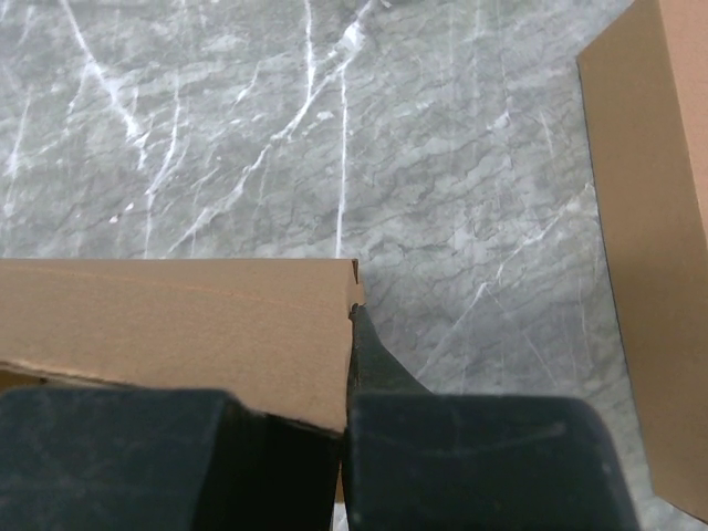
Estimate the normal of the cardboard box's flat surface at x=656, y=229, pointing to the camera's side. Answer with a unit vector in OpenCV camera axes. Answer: (-0.99, 0.06, -0.14)
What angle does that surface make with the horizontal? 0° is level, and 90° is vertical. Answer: 85°
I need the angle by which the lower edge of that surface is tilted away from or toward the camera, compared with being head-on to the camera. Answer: 3° away from the camera
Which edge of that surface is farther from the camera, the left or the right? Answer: the left edge
